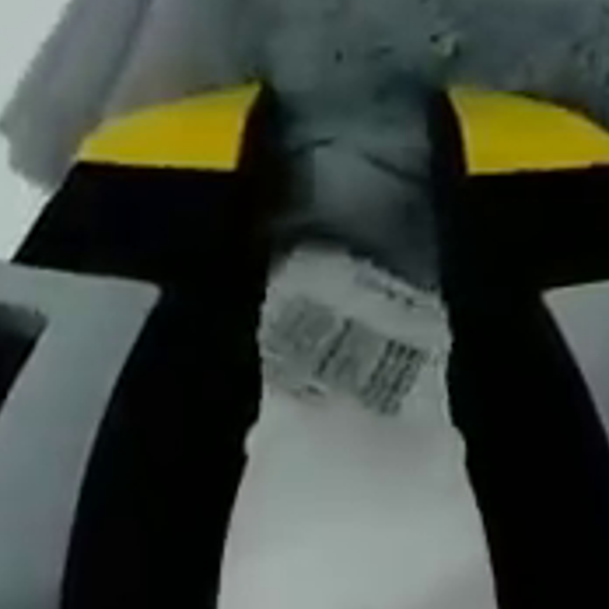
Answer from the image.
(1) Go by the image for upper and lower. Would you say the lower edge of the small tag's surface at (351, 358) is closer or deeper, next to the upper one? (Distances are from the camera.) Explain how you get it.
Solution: Normal (right, down, forward): (-0.39, 0.11, -0.91)
Result: deeper
